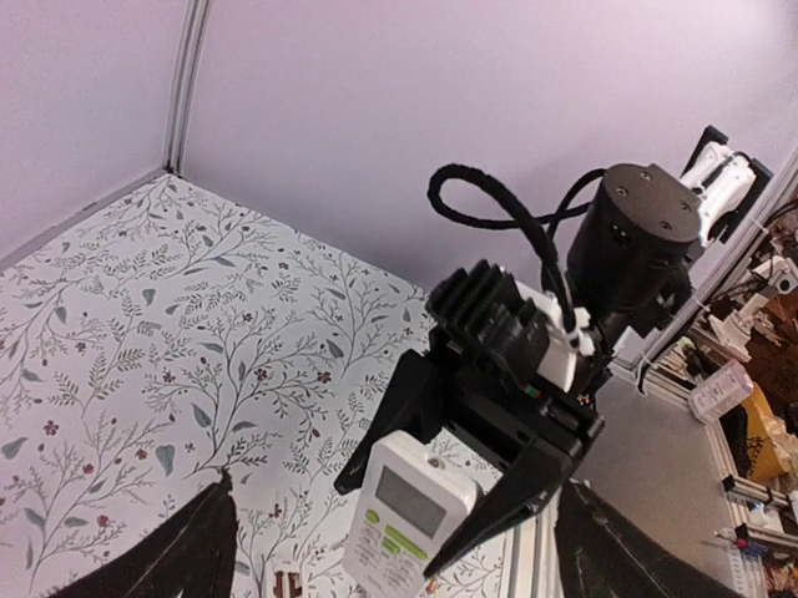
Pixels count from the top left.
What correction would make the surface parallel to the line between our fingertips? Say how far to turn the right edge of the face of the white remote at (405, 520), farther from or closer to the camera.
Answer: Turn it 37 degrees farther from the camera.
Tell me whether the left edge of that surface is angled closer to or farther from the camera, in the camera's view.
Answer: Farther.
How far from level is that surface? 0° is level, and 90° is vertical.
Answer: 85 degrees.
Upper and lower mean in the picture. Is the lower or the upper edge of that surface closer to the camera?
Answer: Upper.
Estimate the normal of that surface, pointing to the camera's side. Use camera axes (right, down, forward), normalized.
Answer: x=-0.60, y=0.21, z=-0.77
